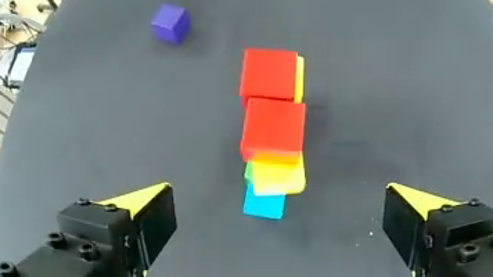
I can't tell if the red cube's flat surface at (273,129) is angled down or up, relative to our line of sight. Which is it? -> Up.
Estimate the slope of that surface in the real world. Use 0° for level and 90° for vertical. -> 1 deg.
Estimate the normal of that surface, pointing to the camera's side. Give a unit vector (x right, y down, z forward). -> x=-0.08, y=-0.27, z=-0.96
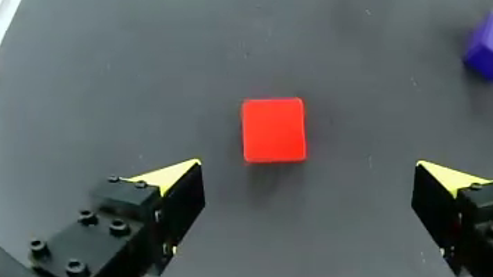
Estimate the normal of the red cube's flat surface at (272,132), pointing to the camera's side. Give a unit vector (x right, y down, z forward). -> x=-0.21, y=-0.06, z=-0.98
